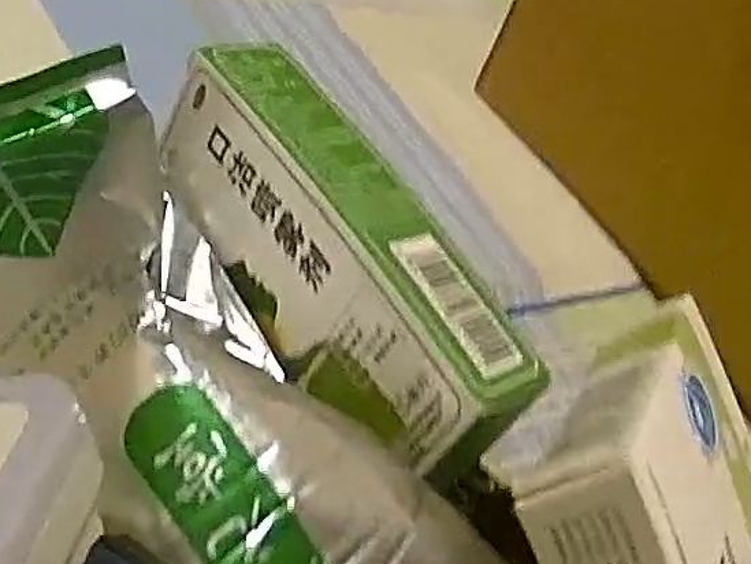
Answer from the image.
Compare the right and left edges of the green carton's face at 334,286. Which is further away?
the left edge
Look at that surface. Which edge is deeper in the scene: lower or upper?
the lower edge
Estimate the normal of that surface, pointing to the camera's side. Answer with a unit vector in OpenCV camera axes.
[-0.64, 0.15, -0.75]
